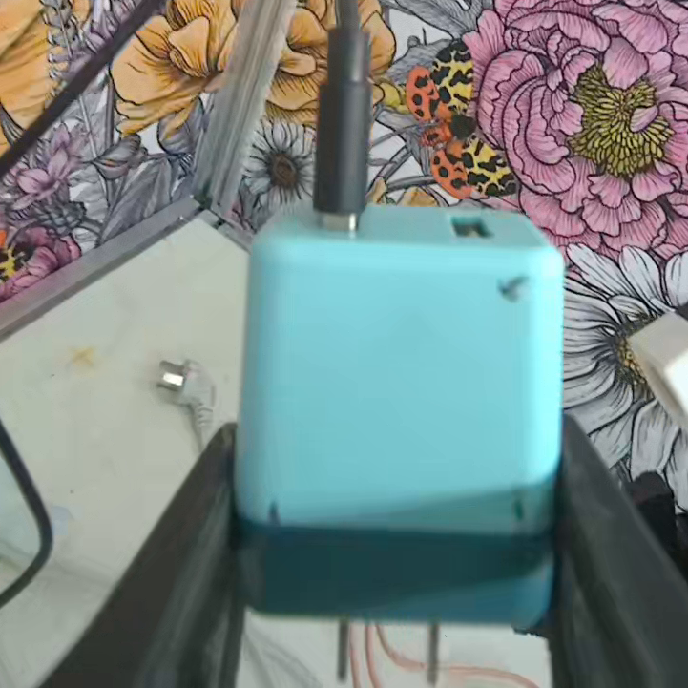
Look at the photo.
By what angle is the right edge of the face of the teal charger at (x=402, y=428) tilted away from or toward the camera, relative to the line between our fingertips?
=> 1° toward
